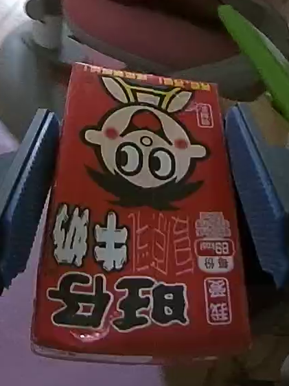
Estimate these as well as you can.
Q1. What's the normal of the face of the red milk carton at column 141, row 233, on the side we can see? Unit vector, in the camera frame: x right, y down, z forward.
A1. (0.14, -0.41, -0.90)

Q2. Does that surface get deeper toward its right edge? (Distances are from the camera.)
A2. Yes

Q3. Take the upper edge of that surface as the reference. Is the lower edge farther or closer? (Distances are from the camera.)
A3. Closer

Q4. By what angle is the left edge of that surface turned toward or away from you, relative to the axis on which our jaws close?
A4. 7 deg toward

